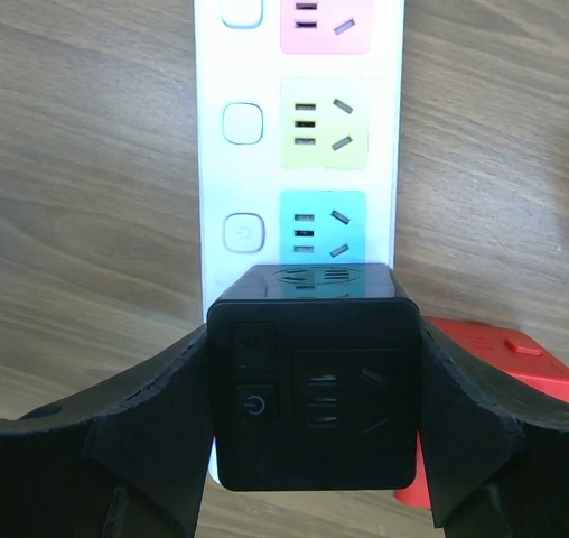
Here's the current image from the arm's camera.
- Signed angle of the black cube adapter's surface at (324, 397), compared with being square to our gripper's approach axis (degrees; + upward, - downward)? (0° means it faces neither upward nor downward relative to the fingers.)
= 43
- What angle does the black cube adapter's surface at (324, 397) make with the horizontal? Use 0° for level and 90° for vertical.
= 5 degrees
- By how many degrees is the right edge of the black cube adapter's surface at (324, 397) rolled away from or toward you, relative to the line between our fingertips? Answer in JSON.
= {"direction": "none", "degrees": 0}
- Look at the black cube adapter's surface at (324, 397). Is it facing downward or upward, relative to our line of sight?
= down
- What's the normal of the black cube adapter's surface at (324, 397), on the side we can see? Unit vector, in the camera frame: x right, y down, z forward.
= [-0.11, 0.11, -0.99]
